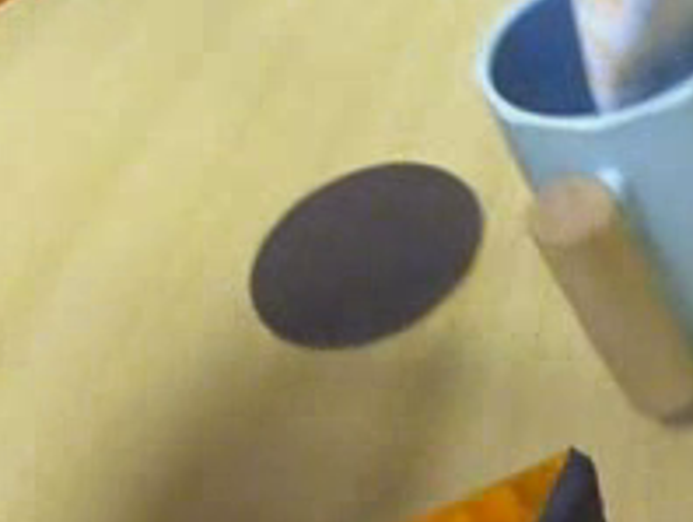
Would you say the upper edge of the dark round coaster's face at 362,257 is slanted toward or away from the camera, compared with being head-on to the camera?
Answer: away
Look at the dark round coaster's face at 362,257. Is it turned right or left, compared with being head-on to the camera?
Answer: left
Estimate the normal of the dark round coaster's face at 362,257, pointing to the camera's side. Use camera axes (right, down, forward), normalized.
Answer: (-0.45, -0.60, -0.66)
